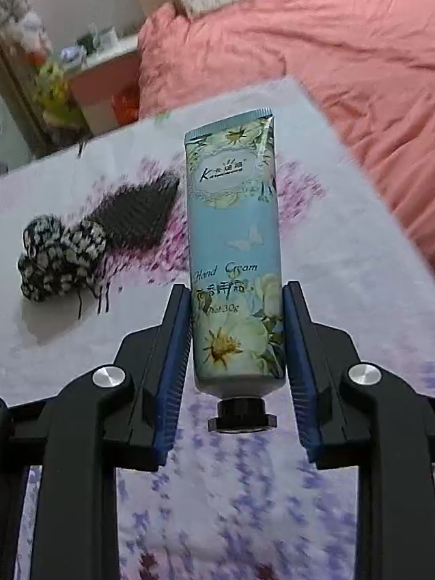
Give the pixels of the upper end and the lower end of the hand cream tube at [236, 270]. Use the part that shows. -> [231, 109] and [242, 431]
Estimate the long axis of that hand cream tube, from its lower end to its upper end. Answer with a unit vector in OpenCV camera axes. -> x=-0.02, y=-0.96, z=0.28
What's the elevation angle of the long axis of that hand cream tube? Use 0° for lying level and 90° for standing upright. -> 22 degrees
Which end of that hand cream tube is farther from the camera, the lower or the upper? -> upper
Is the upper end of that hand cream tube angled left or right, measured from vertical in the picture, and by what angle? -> 2 degrees left
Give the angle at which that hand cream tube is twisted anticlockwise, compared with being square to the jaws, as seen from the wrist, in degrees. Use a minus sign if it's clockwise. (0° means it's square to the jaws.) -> 3
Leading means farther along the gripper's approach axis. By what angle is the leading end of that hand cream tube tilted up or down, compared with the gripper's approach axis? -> 46 degrees up
